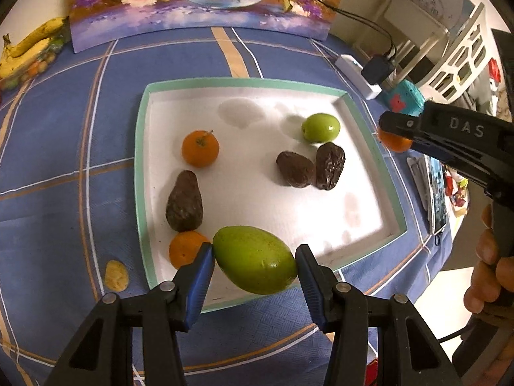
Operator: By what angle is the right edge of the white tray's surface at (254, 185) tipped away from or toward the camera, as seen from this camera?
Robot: Away by 16 degrees.
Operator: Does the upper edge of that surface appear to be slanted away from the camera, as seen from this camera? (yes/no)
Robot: Yes.
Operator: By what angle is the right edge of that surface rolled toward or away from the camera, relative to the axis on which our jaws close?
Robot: Away by 14 degrees.
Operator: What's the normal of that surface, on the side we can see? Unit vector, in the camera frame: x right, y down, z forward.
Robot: [0.28, -0.34, -0.90]
